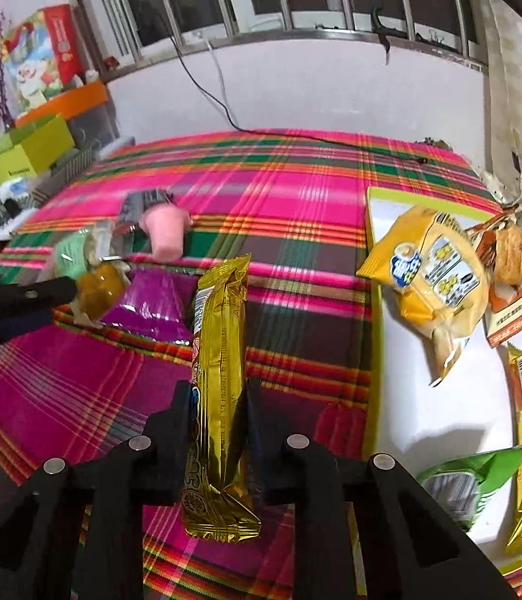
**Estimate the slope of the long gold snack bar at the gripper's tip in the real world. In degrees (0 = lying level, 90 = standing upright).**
5 deg

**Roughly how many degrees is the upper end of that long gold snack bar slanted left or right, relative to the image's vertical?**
Right by 2 deg

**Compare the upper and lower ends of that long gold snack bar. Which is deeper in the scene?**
Upper

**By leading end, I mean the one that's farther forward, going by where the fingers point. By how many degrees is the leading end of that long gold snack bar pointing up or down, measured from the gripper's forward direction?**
Up by 42 deg

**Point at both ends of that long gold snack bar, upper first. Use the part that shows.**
[223, 254] and [212, 541]

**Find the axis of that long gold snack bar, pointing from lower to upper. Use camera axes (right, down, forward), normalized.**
[-0.05, -0.81, 0.59]

